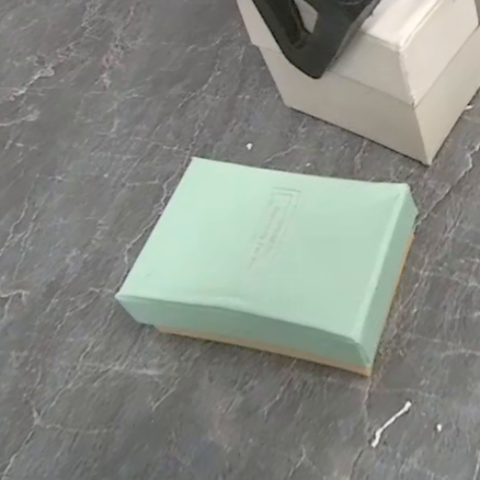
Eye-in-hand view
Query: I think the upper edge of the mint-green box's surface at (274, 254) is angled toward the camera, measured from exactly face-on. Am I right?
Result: no
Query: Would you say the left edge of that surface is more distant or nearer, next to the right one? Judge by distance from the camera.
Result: more distant
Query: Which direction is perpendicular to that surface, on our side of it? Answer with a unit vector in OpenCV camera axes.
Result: x=-0.37, y=-0.52, z=-0.77
